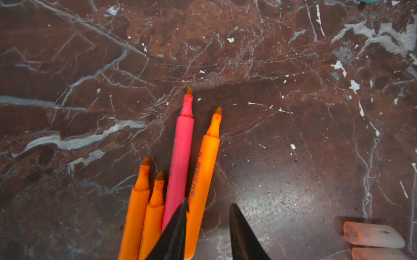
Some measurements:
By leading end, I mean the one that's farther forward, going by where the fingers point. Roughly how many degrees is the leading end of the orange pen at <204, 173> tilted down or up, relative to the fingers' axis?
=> up by 58°
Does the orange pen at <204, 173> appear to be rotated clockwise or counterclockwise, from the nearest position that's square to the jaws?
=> clockwise
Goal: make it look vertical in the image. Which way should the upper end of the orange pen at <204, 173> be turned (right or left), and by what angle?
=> turn it left by 12°
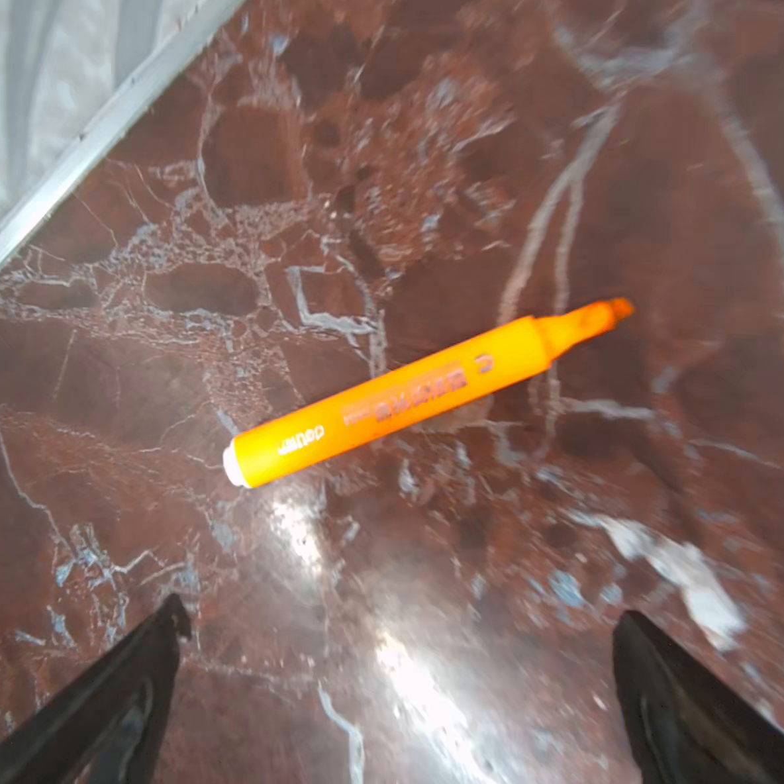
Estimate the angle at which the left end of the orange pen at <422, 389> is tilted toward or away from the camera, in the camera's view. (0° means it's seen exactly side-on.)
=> away from the camera by 3°
